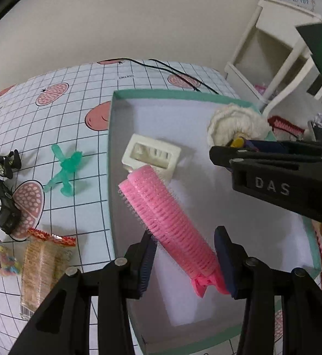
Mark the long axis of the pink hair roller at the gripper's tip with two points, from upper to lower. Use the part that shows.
(x=132, y=170) and (x=225, y=296)
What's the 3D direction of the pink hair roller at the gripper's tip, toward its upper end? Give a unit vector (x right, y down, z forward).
x=-0.56, y=-0.83, z=0.05
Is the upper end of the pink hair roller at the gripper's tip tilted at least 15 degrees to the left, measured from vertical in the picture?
yep
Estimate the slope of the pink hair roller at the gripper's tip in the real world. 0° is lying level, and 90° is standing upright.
16 degrees
